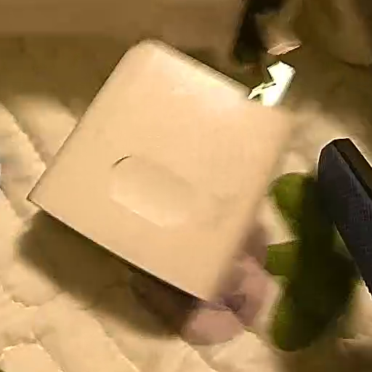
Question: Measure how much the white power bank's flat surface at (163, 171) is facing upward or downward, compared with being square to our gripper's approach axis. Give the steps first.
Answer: Normal (right, down, forward): x=0.09, y=-0.04, z=-1.00
Fingers: x=-0.07, y=-0.59, z=0.80
Result: 39° up

